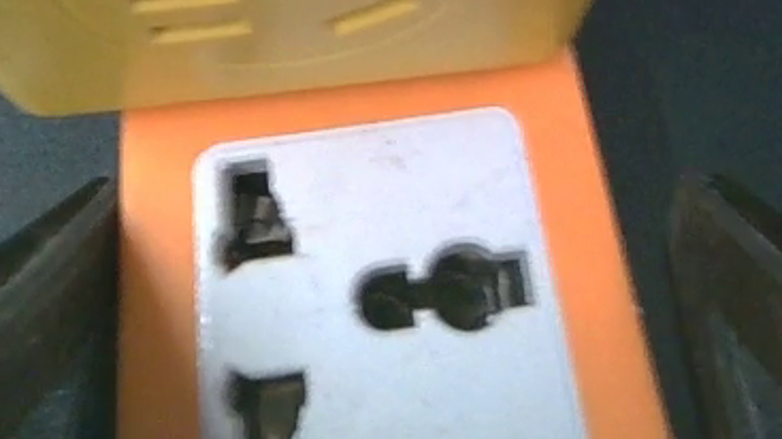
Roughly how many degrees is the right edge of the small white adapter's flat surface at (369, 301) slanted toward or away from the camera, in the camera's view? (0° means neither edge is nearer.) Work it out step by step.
Normal (right, down, forward): (0.02, -0.17, -0.99)
Result: 0°
